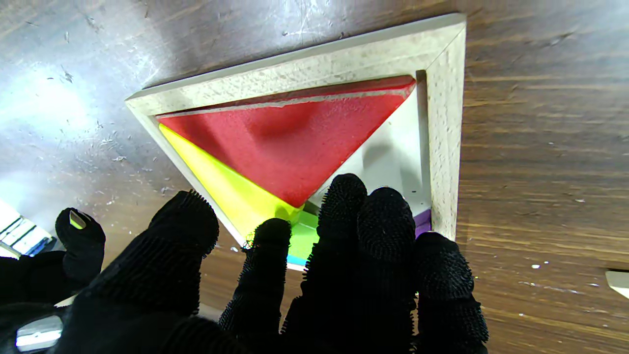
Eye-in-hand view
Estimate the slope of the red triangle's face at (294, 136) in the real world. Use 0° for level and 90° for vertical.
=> 1°.
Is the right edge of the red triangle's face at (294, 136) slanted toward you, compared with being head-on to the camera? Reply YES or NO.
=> YES
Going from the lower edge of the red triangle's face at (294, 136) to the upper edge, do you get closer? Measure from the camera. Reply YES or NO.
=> YES
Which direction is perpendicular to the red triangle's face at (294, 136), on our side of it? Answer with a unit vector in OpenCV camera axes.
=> [-0.32, 0.69, -0.65]
